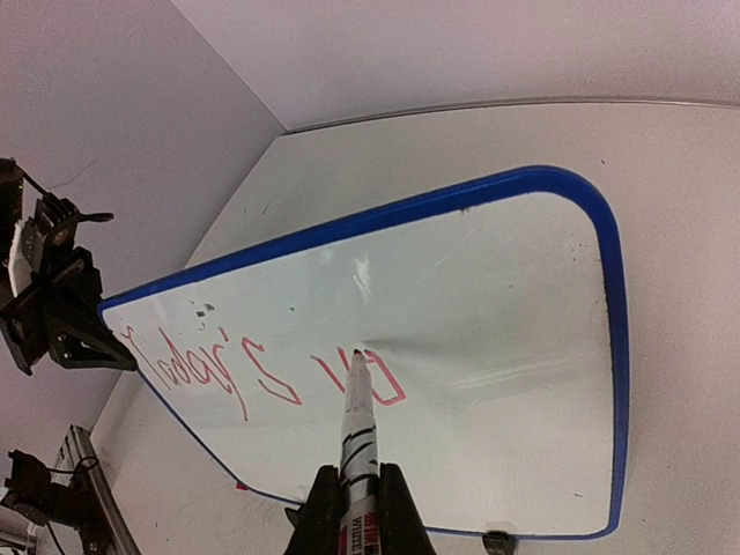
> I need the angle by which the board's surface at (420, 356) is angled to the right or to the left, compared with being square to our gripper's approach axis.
23 degrees to the left.
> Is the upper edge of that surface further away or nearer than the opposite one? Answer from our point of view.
Nearer.
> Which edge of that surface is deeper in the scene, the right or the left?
The left edge.
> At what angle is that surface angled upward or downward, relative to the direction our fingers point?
9 degrees downward.
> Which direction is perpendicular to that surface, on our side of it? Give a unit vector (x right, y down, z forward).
(-0.37, 0.54, -0.76)
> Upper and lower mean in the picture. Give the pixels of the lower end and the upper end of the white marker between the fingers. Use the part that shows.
(359, 554) and (359, 350)
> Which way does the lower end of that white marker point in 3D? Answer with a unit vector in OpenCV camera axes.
(0.02, 0.31, -0.95)
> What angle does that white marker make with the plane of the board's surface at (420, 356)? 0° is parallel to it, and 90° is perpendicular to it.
61 degrees.
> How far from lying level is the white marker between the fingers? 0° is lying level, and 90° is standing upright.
28 degrees.
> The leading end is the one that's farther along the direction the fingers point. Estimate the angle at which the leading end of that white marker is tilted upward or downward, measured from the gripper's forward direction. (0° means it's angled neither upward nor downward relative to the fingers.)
9 degrees downward.
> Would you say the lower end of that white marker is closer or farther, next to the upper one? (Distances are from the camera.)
Closer.
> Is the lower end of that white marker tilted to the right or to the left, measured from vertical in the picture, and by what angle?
0 degrees.
